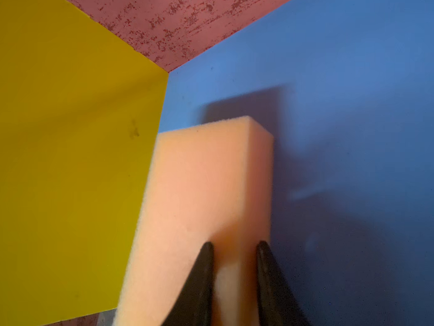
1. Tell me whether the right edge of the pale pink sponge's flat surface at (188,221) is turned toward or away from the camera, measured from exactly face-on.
toward the camera
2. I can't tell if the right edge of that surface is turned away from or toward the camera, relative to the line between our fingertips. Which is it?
toward the camera
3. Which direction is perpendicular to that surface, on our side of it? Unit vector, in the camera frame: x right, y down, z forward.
(-0.56, -0.28, -0.78)
